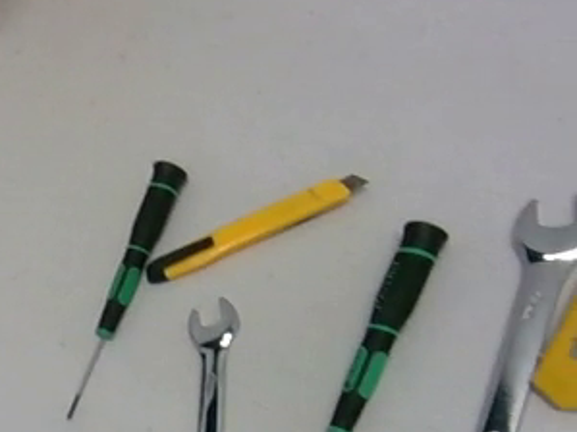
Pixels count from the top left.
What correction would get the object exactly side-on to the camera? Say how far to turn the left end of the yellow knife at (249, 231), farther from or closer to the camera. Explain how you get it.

Ends: left (146, 278); right (364, 178)
Axis, right to left (right, down, forward): x=-0.92, y=0.40, z=0.02
Result: turn it 4 degrees closer to the camera

